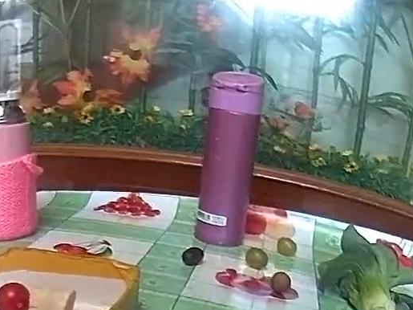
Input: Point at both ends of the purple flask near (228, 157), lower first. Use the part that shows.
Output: (216, 244) and (238, 71)
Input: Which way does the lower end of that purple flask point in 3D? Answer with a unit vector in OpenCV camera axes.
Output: (-0.12, 0.98, 0.15)
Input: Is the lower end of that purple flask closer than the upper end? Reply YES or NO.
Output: NO
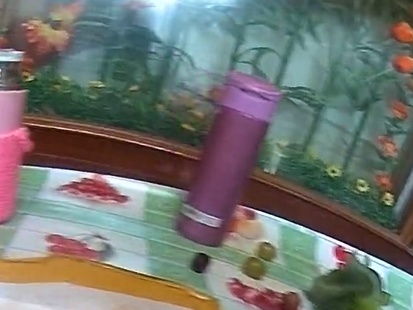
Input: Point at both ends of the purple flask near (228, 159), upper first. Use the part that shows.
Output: (259, 79) and (195, 241)
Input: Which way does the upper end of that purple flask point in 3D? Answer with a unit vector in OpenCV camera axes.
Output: (0.34, -0.93, -0.15)
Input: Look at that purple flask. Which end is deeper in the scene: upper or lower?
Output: Lower
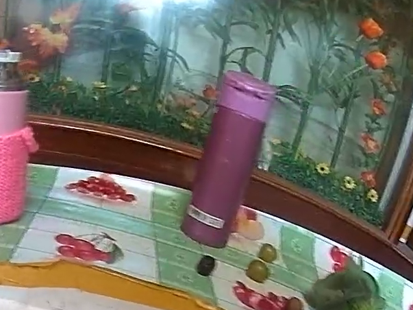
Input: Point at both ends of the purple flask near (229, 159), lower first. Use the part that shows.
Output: (198, 241) and (257, 78)
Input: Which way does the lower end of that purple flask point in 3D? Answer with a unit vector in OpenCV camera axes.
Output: (-0.35, 0.92, 0.15)
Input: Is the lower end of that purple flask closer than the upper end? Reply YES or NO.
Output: NO
